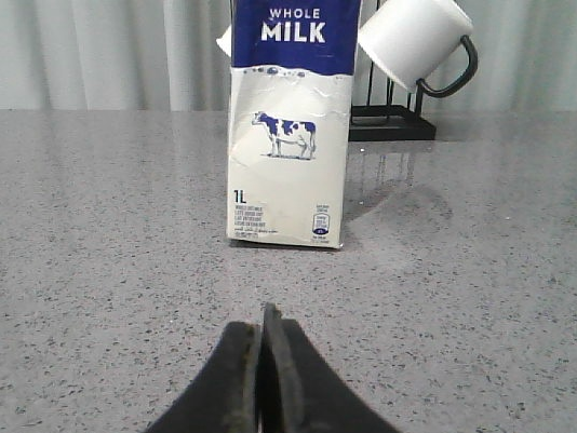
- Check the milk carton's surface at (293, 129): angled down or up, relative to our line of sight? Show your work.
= Normal (right, down, forward): [-0.11, 0.37, -0.92]
Result: down
